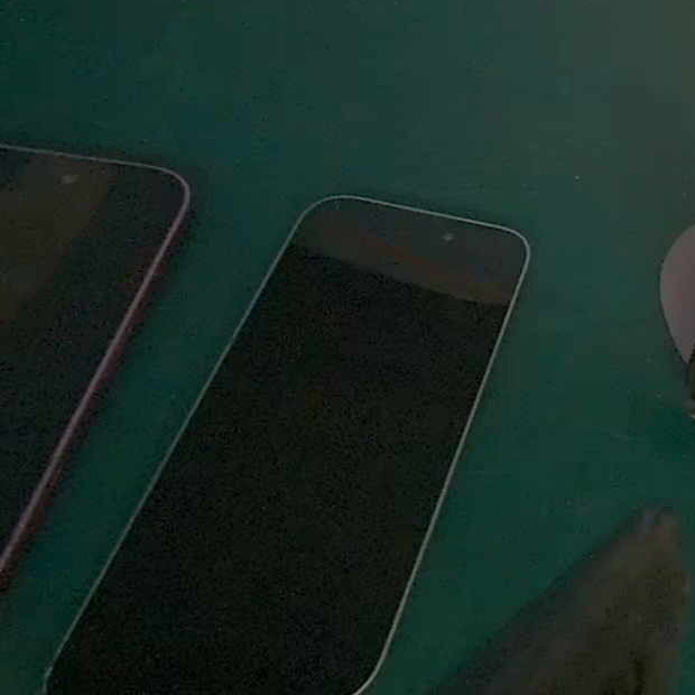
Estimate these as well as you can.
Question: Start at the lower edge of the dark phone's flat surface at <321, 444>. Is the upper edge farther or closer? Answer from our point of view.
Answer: Farther.

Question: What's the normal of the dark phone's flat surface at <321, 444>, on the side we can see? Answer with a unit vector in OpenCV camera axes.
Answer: [-0.03, -0.30, -0.95]

